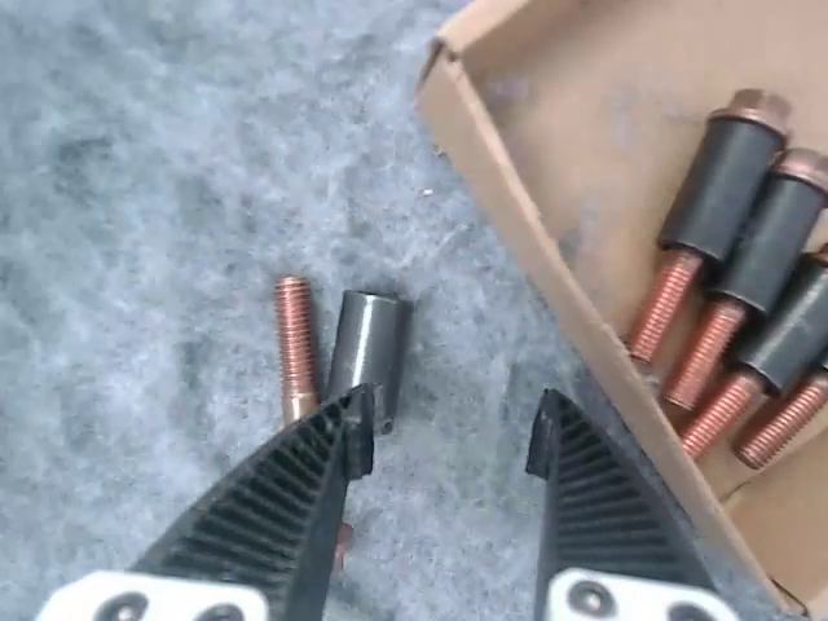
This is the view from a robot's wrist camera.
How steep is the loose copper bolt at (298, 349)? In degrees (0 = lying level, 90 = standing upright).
1 degree

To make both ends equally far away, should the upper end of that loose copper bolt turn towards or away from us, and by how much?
turn it 5 degrees away from us

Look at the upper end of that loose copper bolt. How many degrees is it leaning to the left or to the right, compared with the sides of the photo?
5 degrees left

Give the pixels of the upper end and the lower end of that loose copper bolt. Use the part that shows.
(291, 276) and (304, 423)

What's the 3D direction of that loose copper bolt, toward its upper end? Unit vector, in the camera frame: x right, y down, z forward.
[-0.08, -1.00, -0.03]

